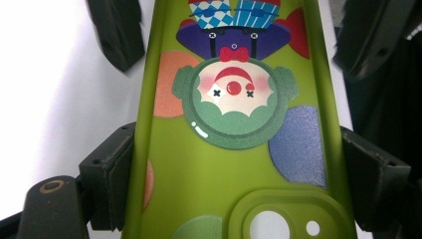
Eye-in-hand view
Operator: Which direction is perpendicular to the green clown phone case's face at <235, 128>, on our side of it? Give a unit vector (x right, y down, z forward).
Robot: x=-0.01, y=-0.30, z=-0.96
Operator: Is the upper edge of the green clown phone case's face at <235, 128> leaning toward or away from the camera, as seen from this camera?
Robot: away from the camera
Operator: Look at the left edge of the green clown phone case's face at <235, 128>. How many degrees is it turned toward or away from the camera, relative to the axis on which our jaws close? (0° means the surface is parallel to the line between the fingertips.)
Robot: 0°
